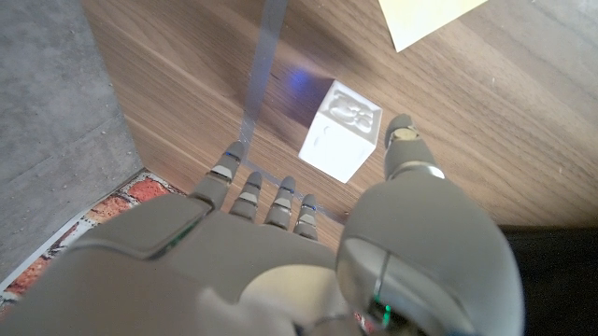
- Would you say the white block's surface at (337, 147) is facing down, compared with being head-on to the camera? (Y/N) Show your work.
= Normal (right, down, forward): (-0.36, 0.68, -0.64)
Result: Y
